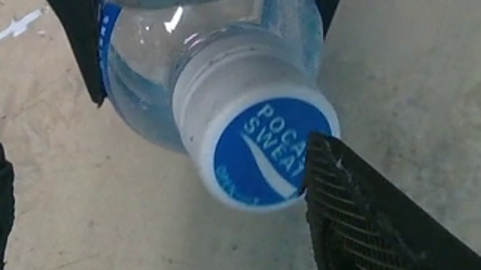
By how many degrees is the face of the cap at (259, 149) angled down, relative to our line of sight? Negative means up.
35
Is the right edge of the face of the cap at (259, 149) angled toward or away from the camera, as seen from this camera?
away
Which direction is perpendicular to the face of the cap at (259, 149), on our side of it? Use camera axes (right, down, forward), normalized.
(0.29, 0.52, -0.80)
